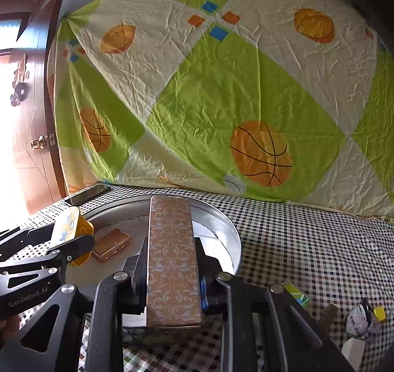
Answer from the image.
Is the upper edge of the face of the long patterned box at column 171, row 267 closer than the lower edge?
no
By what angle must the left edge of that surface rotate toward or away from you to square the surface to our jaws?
turn it away from me by 2 degrees
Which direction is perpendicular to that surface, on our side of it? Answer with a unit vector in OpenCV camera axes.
x=0.14, y=-0.74, z=-0.66
